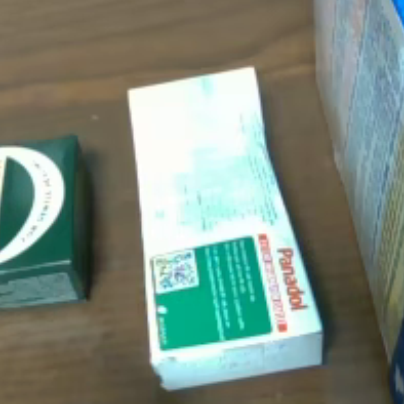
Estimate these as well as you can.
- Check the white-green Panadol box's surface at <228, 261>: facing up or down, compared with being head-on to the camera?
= up
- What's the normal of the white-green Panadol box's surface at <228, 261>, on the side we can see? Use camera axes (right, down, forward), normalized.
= x=-0.14, y=-0.60, z=-0.79
